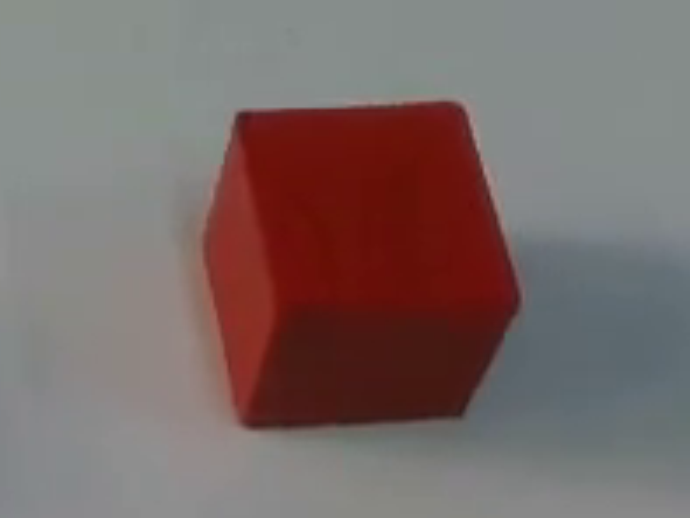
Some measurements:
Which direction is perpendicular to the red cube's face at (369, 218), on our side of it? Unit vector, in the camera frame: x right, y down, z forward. (0.19, -0.54, -0.82)
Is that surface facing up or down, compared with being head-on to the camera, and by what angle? Up by 34°
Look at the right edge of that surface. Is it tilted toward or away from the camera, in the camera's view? Away from the camera
